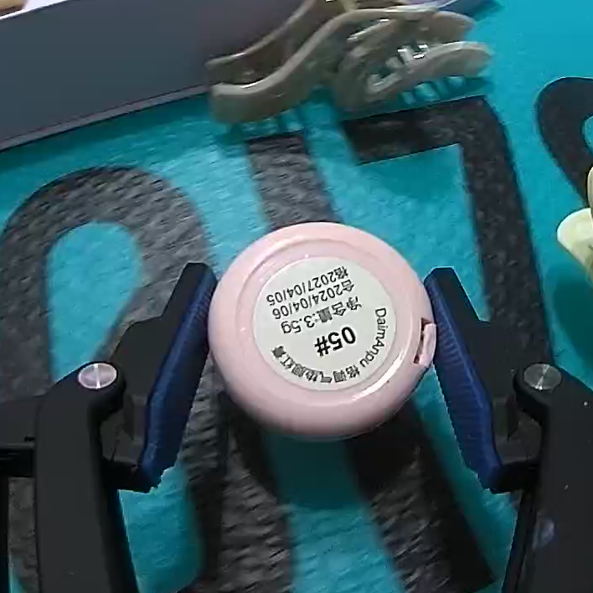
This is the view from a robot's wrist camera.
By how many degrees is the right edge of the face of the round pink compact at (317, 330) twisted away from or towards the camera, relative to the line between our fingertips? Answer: away from the camera by 3 degrees
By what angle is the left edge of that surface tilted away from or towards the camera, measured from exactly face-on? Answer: towards the camera by 5 degrees
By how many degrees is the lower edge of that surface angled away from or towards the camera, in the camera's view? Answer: towards the camera by 16 degrees
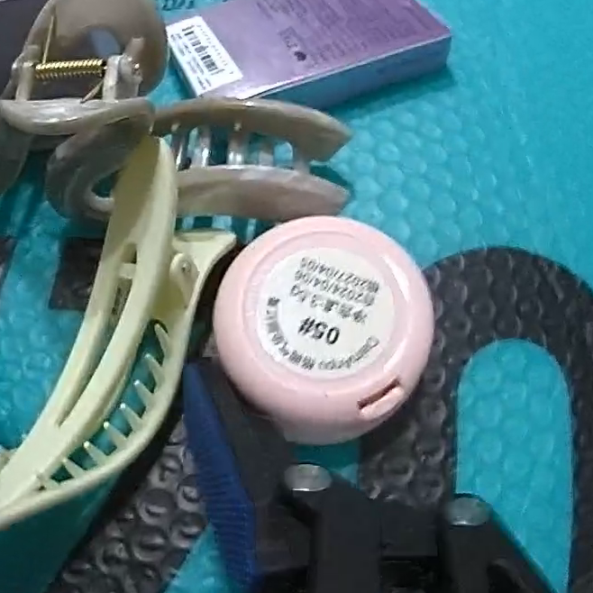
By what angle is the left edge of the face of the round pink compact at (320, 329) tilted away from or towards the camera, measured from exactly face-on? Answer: towards the camera by 5 degrees
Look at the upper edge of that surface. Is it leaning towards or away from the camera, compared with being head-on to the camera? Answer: away from the camera
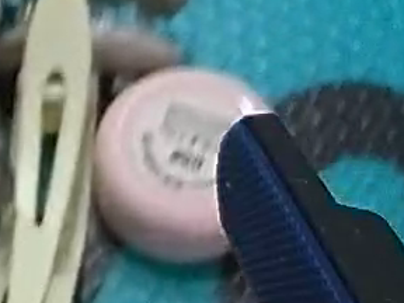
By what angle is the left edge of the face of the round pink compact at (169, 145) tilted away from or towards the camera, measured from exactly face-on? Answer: towards the camera by 5 degrees
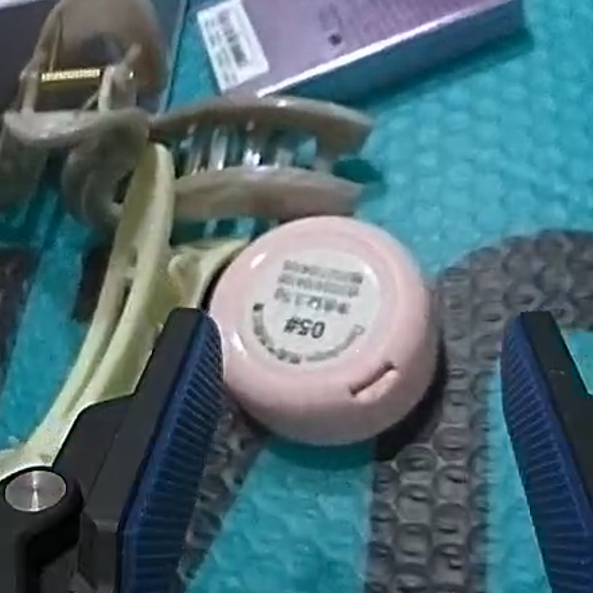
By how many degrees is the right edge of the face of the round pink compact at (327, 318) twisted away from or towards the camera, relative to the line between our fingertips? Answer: towards the camera by 11 degrees
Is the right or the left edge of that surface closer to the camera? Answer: the right edge
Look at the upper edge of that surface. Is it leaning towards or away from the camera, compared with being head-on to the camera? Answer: away from the camera
